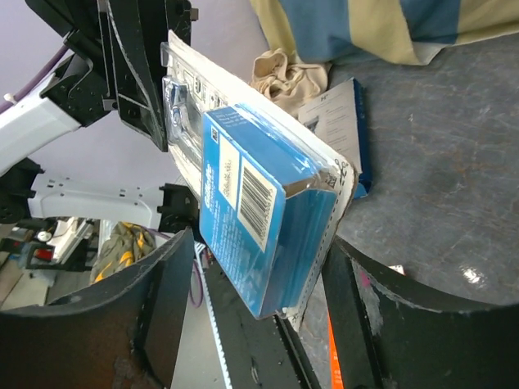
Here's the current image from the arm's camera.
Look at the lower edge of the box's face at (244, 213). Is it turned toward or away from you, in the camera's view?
Away
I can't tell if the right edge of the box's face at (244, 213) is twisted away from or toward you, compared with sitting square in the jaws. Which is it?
Toward
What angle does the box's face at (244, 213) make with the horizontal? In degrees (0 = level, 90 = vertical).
40 degrees
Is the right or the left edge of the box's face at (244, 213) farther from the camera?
Left
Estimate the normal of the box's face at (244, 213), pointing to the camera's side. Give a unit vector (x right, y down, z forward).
[-0.84, 0.26, -0.48]
